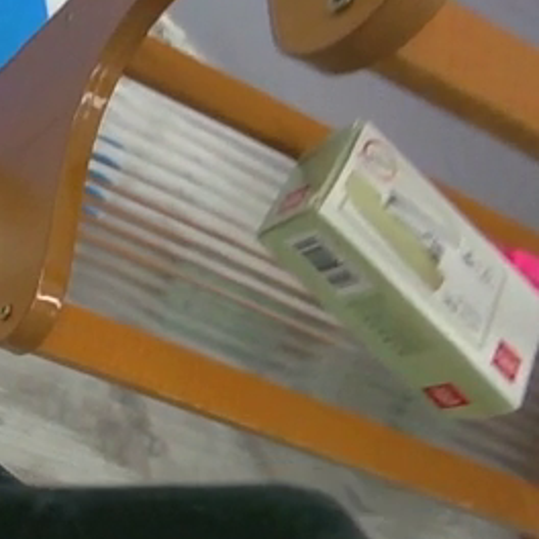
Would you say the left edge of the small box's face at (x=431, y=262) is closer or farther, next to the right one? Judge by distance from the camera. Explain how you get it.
Normal (right, down, forward): x=0.68, y=-0.24, z=-0.69
Result: Closer

